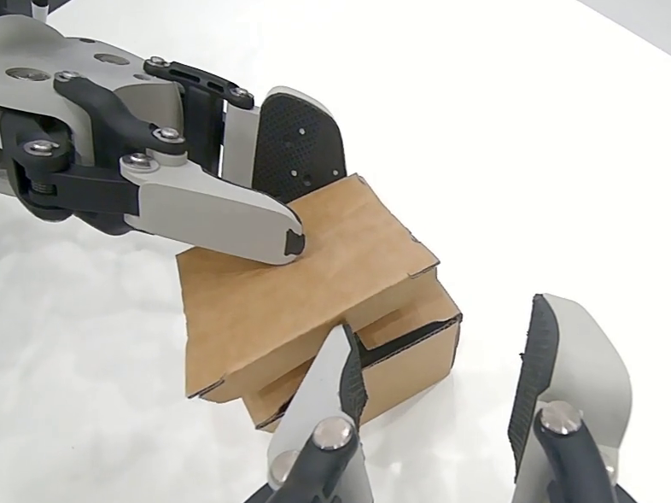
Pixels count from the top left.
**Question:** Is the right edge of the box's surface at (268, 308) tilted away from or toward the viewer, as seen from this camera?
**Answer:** Toward the viewer.

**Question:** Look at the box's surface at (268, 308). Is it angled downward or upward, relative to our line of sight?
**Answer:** Upward.

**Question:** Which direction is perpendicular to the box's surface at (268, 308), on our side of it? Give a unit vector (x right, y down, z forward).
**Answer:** x=-0.15, y=-0.70, z=-0.70

